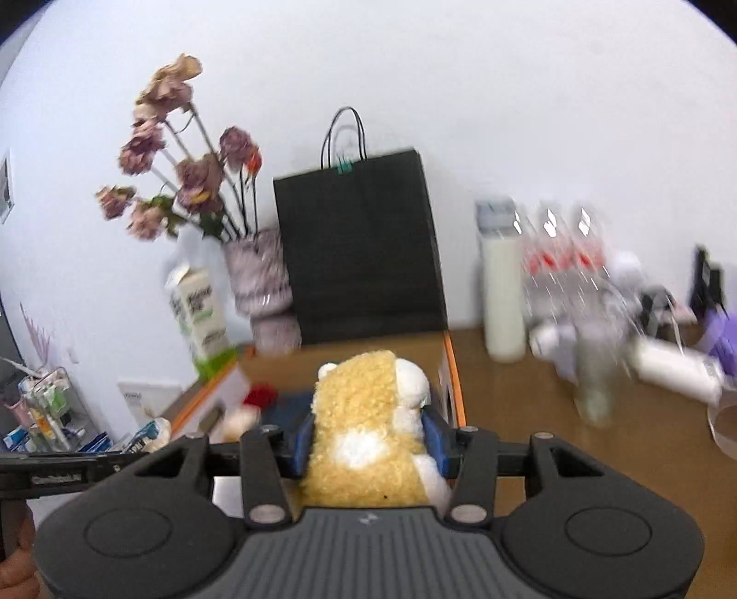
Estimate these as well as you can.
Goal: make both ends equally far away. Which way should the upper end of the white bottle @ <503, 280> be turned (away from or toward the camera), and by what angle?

Turn it away from the camera by 17 degrees

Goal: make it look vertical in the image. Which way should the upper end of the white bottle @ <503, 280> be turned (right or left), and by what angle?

Turn it right by 1 degree

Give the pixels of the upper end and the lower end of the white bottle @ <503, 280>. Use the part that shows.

<499, 199> and <502, 361>

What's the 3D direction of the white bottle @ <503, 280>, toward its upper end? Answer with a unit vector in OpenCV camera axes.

(-0.14, -0.94, -0.30)

